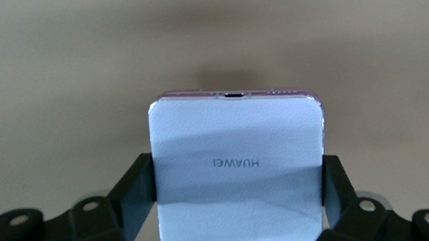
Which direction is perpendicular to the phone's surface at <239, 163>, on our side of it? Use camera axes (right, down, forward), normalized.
x=-0.17, y=0.37, z=-0.91
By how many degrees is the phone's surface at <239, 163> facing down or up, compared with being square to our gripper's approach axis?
down by 4 deg
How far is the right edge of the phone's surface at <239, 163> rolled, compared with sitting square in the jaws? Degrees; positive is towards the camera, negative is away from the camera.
2
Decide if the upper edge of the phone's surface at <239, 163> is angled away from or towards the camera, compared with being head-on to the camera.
towards
